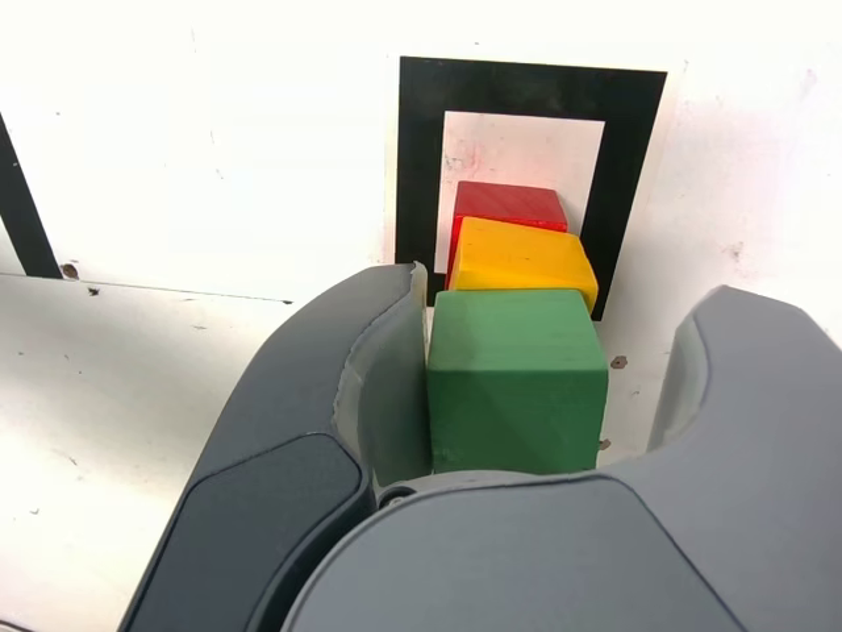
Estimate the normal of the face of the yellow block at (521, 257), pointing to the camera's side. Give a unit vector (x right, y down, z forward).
x=0.10, y=-0.84, z=-0.53
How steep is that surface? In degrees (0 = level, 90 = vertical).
90 degrees
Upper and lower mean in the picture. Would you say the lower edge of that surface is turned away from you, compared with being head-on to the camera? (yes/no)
no
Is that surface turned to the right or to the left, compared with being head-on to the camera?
right
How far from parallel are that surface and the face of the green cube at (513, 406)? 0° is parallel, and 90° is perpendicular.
78 degrees
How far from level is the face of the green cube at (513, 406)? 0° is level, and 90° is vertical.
11 degrees
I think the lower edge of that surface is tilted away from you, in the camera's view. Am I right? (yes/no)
yes
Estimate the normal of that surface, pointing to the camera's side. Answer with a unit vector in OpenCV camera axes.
x=-0.07, y=0.34, z=-0.94
